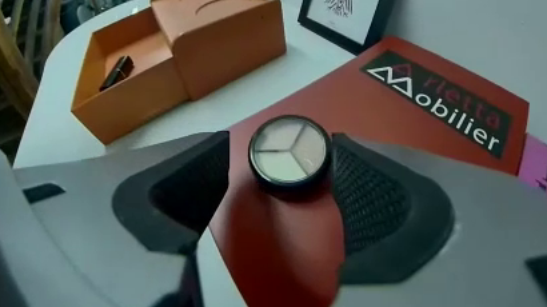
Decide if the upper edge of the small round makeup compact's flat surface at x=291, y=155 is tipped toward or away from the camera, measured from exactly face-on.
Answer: away from the camera
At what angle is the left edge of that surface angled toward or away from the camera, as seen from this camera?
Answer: 1 degree away from the camera
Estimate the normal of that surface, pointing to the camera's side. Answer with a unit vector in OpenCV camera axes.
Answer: [-0.09, -0.44, -0.89]
